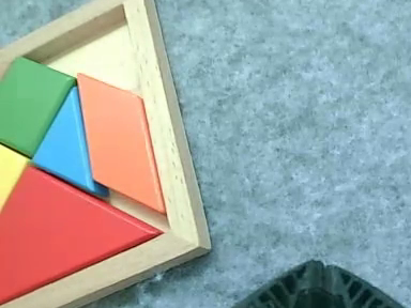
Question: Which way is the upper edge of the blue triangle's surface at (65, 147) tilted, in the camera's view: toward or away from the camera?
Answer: Away.

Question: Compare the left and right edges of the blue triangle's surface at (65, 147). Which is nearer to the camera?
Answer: Right.

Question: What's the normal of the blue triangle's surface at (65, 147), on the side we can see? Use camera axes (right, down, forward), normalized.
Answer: [-0.51, -0.32, -0.80]

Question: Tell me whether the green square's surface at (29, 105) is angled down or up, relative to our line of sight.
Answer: Up.

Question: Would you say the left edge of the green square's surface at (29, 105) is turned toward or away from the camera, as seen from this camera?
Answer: Away.

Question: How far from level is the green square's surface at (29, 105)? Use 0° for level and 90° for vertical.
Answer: 1°.

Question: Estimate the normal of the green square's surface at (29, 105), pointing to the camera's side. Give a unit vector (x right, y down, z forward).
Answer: [-0.50, -0.32, -0.80]

